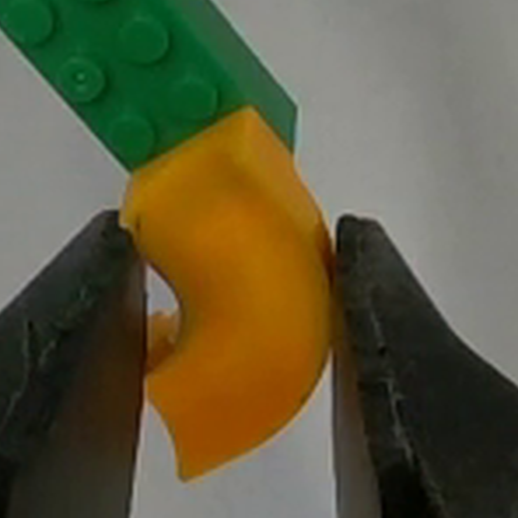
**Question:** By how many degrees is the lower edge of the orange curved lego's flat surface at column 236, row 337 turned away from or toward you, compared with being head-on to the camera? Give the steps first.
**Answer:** Normal (right, down, forward): x=-0.08, y=0.61, z=-0.79
Result: away by 41 degrees

